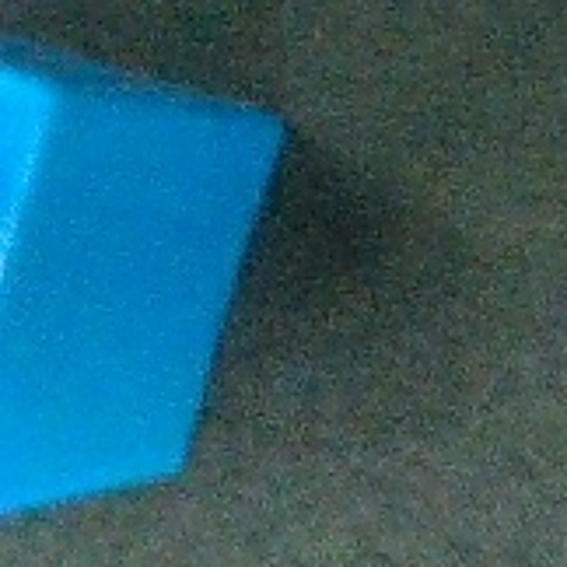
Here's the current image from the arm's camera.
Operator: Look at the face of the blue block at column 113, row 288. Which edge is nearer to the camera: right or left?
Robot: Left
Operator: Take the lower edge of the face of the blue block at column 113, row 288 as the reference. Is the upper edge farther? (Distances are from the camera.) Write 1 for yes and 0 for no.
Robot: 0
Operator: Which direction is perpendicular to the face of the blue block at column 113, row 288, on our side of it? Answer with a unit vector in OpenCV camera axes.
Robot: x=0.89, y=0.27, z=-0.37
